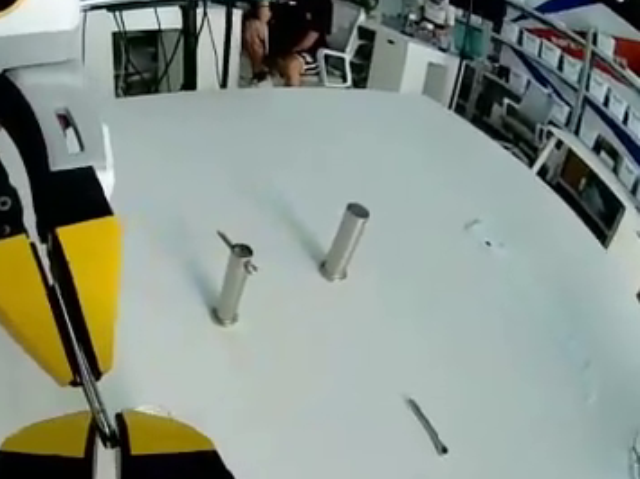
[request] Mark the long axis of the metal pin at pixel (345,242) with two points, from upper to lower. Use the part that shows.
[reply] (360,204) and (329,280)
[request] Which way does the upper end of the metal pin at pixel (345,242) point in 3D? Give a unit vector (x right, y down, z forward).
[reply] x=0.31, y=-0.77, z=-0.56
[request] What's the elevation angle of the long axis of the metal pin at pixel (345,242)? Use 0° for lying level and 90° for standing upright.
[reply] 89°
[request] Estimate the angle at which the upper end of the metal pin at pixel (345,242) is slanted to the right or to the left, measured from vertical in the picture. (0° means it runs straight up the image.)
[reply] 23° to the right
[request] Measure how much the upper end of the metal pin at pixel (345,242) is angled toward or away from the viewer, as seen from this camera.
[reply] 33° toward the viewer
